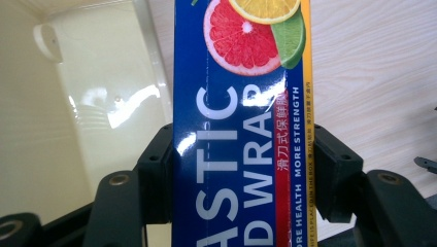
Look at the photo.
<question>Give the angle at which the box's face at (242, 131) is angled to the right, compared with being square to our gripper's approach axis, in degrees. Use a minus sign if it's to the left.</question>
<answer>3</answer>
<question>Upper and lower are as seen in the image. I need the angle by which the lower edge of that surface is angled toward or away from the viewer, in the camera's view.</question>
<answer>2 deg toward</answer>
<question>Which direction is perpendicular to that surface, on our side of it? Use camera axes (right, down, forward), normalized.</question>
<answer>x=0.04, y=-0.07, z=-1.00</answer>
